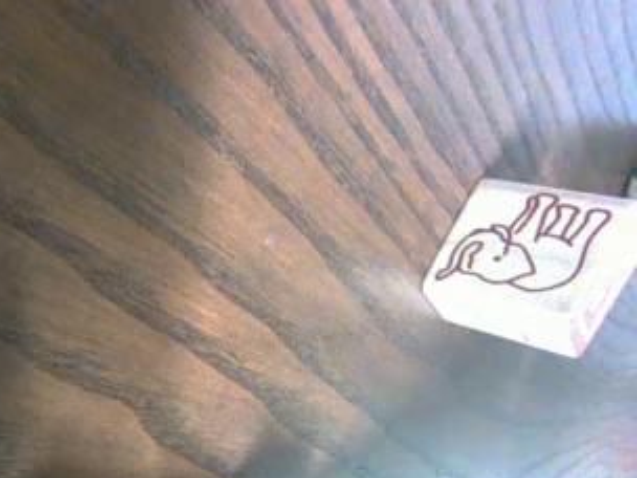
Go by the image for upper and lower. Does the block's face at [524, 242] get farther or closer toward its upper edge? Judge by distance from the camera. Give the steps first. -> Normal (right, down, forward): [-0.34, -0.39, -0.85]
Result: farther
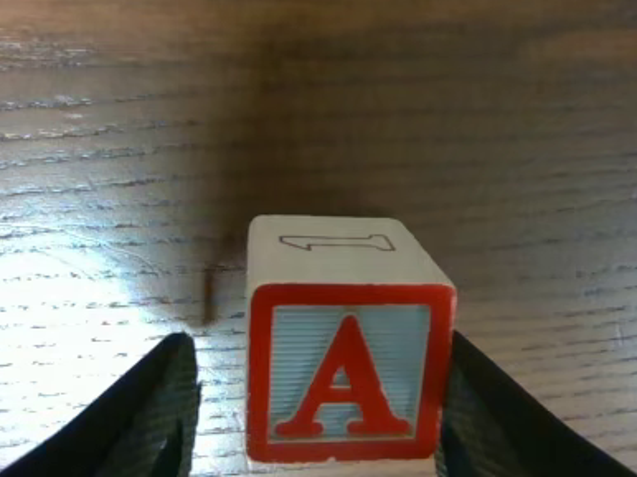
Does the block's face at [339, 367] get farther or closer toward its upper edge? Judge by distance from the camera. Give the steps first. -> Normal (right, down, forward): [0.09, 0.29, -0.95]
Result: closer
